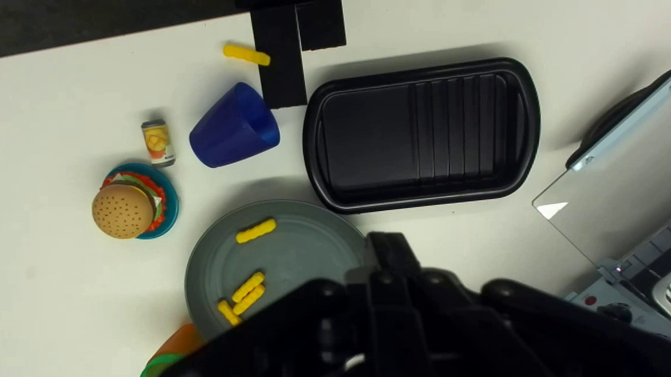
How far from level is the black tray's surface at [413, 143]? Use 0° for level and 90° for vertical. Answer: 0 deg
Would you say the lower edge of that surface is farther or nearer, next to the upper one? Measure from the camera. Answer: Farther
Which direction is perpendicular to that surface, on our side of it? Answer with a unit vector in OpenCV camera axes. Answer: x=0.02, y=0.27, z=-0.96
